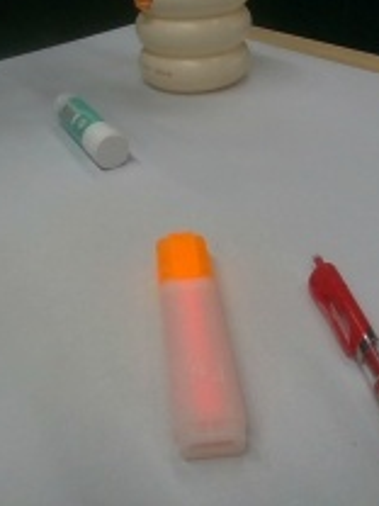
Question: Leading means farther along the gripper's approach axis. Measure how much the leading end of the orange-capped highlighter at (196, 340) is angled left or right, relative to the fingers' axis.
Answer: Left by 3°.

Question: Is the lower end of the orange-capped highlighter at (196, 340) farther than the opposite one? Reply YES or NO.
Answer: NO

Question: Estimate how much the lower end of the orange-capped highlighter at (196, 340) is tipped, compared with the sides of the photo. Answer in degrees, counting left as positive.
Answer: -9

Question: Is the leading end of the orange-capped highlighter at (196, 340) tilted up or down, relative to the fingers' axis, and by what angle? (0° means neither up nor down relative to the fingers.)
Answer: Up by 18°.

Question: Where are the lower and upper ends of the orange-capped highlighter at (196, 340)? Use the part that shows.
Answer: (214, 456) and (180, 233)

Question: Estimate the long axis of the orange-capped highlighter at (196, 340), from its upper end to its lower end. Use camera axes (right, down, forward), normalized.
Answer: x=0.11, y=0.64, z=-0.76

